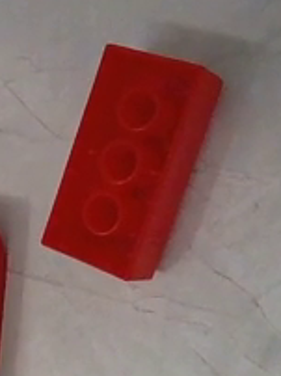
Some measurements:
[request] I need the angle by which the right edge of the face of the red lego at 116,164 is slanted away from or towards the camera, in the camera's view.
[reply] 22 deg towards the camera
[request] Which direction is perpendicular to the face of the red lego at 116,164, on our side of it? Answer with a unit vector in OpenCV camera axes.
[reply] x=-0.34, y=-0.08, z=-0.94
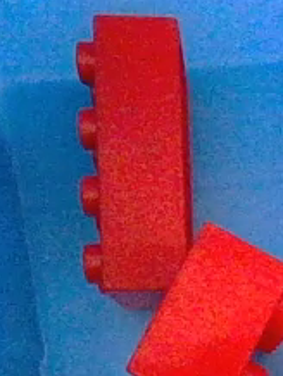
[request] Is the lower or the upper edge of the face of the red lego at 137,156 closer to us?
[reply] the lower edge
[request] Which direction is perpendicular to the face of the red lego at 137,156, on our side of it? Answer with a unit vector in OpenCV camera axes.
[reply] x=-0.11, y=-0.26, z=-0.96
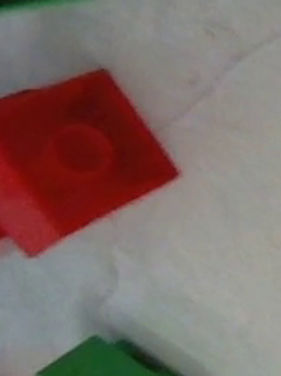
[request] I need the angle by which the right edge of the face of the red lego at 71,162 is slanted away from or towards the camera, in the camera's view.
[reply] 21 deg away from the camera
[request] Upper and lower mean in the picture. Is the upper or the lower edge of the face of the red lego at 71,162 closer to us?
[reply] the lower edge
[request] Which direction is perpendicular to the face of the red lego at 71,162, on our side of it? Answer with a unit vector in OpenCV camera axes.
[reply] x=0.40, y=-0.25, z=-0.88
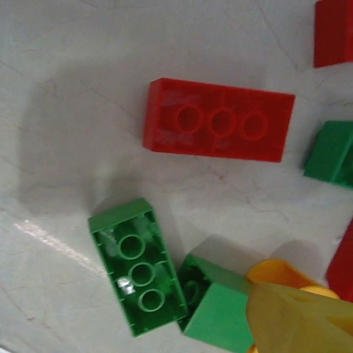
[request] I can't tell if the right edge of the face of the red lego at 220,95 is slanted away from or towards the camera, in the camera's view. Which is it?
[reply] away from the camera
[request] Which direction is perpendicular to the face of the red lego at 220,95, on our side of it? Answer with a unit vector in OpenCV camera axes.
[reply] x=0.32, y=0.21, z=-0.93
